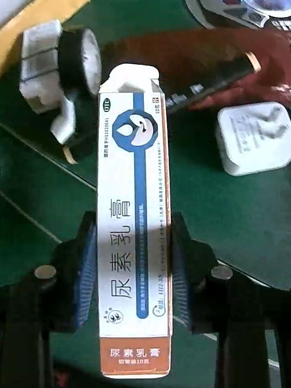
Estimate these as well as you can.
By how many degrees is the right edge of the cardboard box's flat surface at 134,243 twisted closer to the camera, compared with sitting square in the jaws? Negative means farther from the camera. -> 1
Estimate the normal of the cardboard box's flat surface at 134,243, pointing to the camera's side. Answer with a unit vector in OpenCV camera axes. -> x=0.03, y=-0.15, z=-0.99
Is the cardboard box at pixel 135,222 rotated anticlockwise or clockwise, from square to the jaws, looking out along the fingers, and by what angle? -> 0°.
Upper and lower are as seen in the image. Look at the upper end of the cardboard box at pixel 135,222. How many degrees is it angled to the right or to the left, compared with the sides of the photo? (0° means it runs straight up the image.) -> 0°.
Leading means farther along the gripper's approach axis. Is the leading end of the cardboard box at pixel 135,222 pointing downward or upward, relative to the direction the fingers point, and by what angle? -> Up by 57°.
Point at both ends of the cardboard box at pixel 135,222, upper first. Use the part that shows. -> 135,64 and 135,377
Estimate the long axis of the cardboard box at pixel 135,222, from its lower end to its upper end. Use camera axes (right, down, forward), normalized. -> x=-0.01, y=-0.99, z=0.15
